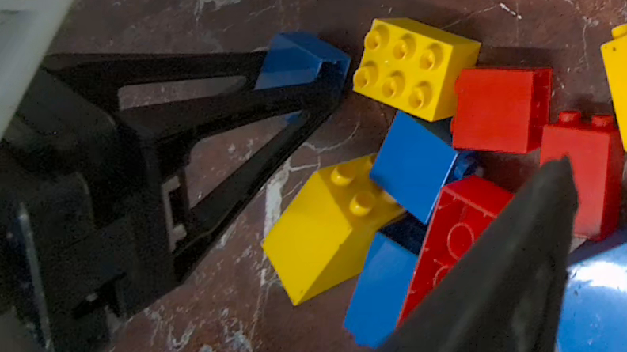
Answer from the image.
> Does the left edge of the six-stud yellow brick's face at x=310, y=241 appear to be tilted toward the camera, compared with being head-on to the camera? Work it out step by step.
Normal (right, down, forward): [-0.76, 0.13, -0.63]
Result: no
